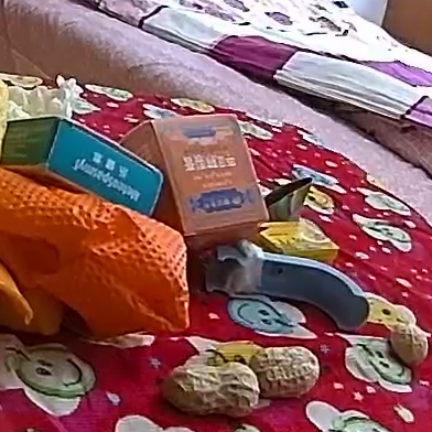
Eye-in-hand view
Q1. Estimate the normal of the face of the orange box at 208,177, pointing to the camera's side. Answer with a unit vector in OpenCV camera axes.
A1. (0.53, -0.31, -0.79)

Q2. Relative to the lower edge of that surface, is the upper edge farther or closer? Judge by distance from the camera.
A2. Farther

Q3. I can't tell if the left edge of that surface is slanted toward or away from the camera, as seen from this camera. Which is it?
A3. Toward

